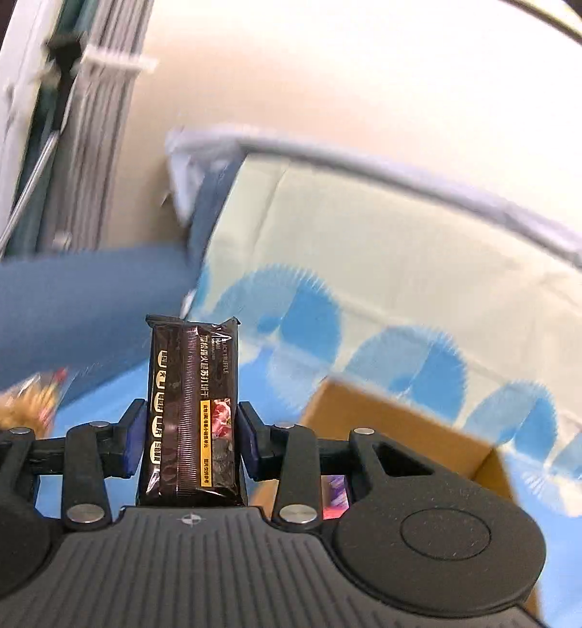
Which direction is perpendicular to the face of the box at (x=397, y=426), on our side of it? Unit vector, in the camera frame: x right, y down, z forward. [-0.28, 0.23, -0.93]
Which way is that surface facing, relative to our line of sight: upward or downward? Down.
